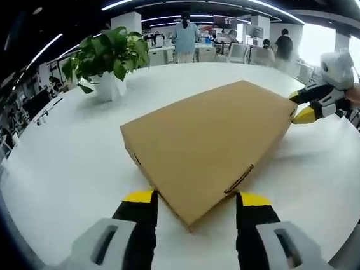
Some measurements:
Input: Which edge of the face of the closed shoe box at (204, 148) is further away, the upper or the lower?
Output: The upper edge.
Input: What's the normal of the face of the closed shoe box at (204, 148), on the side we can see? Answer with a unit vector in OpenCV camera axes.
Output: [-0.08, -0.73, -0.68]
